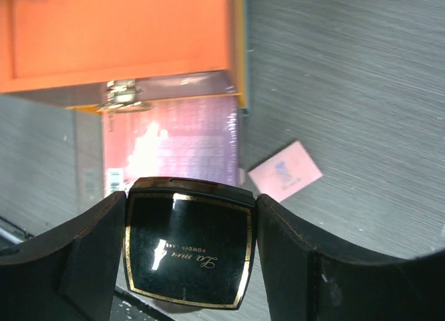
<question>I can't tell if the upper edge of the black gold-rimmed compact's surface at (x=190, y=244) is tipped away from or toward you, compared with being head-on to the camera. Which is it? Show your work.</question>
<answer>Normal (right, down, forward): [0.01, 0.18, -0.98]
Result: Toward</answer>
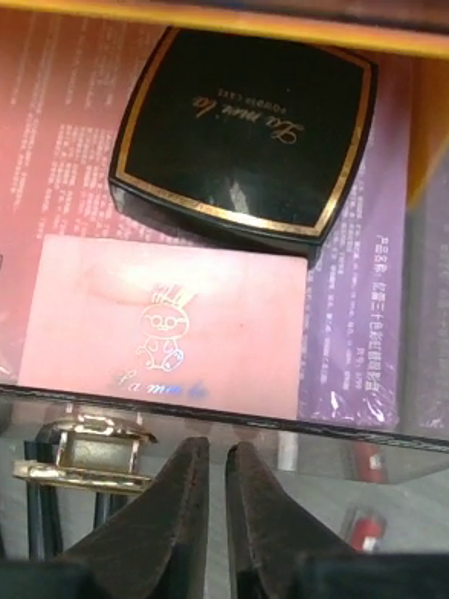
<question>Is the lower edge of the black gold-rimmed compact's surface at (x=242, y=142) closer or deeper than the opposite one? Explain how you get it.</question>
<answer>Normal (right, down, forward): [0.01, -0.30, -0.96]
Result: Closer</answer>
